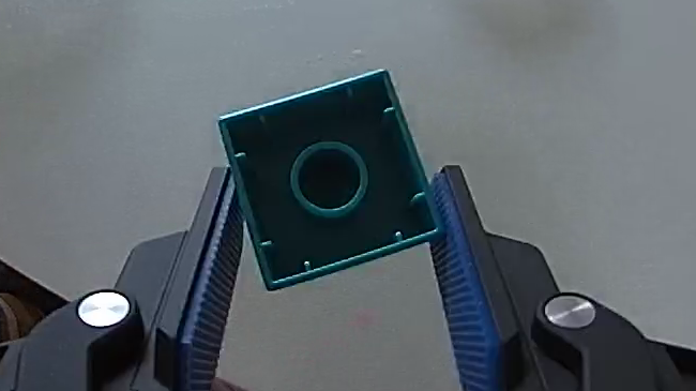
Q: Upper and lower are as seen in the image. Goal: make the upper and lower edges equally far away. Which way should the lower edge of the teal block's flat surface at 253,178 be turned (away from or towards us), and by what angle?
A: turn it away from us by 5°
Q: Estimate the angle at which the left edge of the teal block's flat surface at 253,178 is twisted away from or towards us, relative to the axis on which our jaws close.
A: towards by 2°
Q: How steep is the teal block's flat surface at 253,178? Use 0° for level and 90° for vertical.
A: 16°
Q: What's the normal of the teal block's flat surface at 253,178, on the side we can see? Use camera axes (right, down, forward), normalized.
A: x=0.06, y=-0.05, z=-1.00
